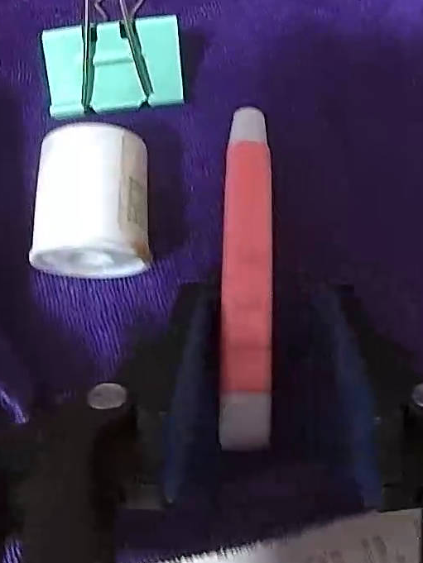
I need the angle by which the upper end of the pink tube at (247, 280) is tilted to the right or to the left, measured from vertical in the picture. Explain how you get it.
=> Ends: upper (249, 107); lower (246, 451)
Result: 0°.
